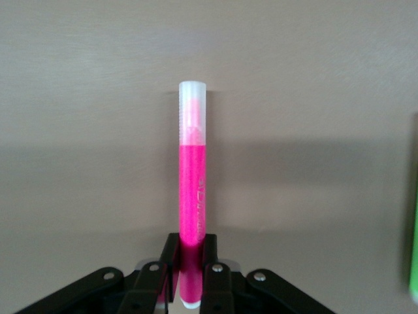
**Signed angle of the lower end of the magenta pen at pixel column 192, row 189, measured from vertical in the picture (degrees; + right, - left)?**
0

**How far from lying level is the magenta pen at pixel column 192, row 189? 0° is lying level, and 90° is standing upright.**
7 degrees

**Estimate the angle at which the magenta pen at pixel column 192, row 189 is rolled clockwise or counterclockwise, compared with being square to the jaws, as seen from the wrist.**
1 degree clockwise

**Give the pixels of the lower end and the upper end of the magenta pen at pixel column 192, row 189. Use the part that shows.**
column 192, row 308 and column 193, row 81

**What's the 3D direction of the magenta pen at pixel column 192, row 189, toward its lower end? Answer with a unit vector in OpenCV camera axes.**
[-0.01, 1.00, 0.06]

